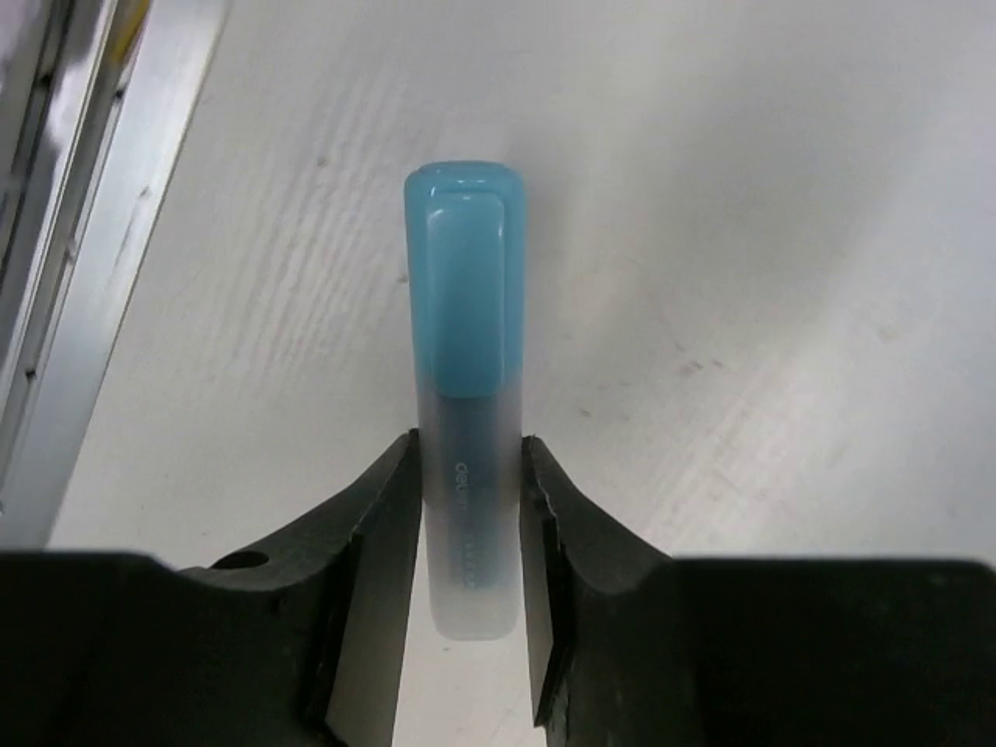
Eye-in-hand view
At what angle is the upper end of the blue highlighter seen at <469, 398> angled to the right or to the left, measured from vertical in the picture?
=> 0°.
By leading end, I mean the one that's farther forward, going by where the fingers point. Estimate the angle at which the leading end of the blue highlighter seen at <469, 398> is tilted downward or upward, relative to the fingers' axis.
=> Upward by 65°.
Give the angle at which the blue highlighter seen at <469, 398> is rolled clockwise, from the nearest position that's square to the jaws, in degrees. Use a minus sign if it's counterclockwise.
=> 0
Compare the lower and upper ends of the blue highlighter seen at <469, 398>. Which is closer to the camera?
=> The upper end.
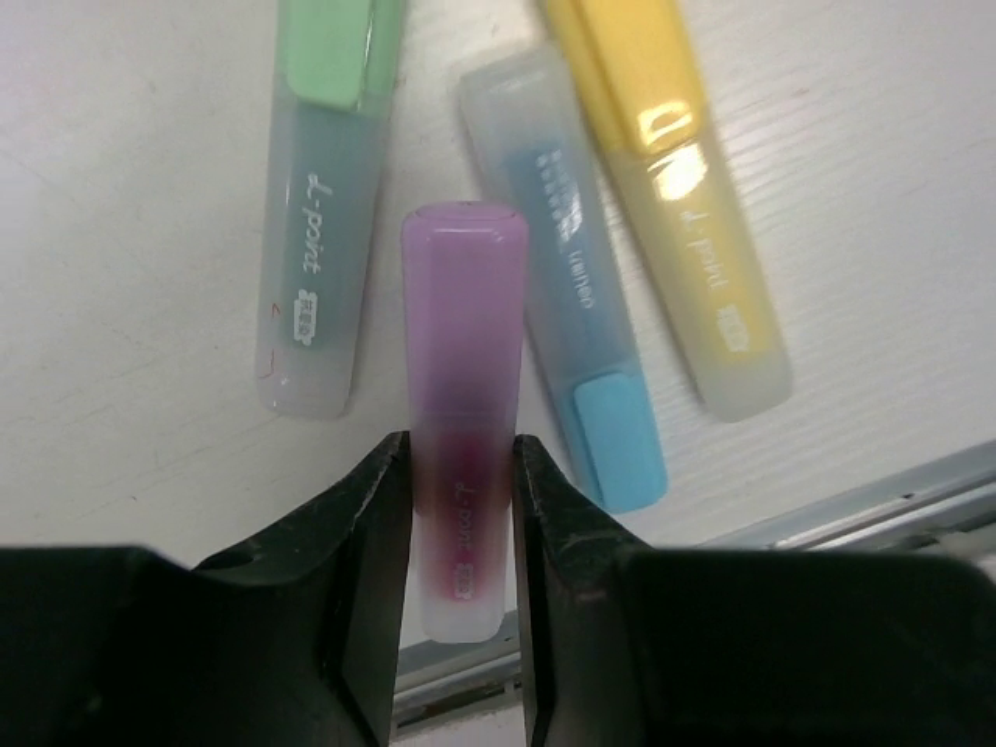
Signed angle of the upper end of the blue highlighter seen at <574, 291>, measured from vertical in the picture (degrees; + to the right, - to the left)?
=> -15
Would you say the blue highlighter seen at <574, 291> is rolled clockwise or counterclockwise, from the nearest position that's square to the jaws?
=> Counterclockwise.
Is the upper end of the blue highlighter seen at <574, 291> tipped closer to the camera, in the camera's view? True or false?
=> True.
